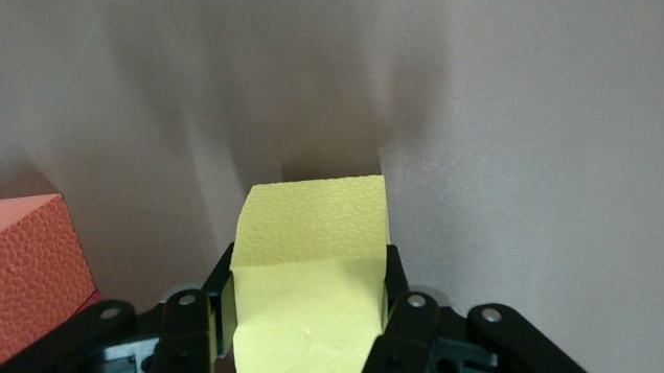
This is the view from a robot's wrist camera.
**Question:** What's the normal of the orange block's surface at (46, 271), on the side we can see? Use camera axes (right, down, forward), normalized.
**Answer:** (0.98, -0.03, -0.21)

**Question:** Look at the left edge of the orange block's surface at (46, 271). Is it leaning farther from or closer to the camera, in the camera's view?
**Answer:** Closer

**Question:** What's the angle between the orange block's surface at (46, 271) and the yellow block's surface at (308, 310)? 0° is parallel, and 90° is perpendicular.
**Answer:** 81°

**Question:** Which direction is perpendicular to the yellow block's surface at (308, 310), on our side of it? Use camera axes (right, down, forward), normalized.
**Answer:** (-0.02, 0.42, -0.91)

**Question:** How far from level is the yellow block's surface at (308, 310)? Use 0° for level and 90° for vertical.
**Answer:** 4°

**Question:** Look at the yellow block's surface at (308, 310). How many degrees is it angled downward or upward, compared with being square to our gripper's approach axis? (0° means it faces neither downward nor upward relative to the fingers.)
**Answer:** Down by 11°

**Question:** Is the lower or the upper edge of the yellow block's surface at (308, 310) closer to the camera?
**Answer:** Upper

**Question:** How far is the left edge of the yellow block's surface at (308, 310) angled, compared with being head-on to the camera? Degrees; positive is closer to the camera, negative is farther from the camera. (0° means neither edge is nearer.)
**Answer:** -5

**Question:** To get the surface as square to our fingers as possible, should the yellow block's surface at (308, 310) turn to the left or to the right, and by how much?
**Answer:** Turn it right by 1°

